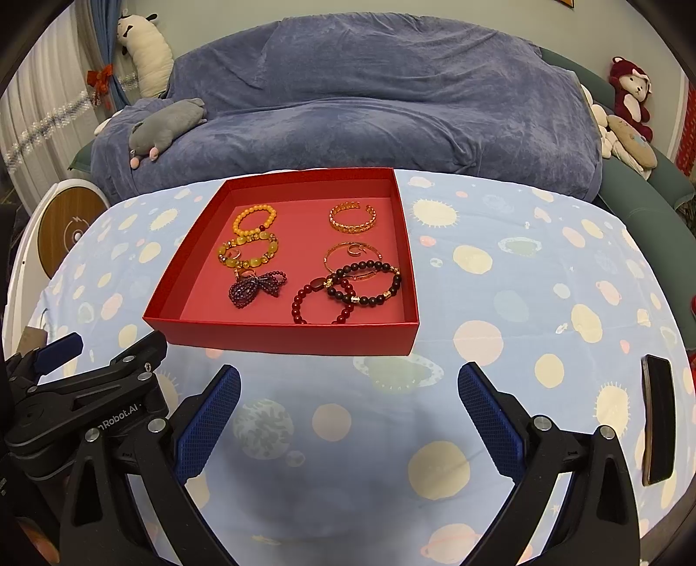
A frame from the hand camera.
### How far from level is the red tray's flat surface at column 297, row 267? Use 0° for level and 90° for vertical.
0°.

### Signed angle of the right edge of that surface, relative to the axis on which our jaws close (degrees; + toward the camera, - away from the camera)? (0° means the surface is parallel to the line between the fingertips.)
3

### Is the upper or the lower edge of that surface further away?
The upper edge.

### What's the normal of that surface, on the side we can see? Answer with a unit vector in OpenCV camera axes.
(-0.05, -0.64, -0.76)

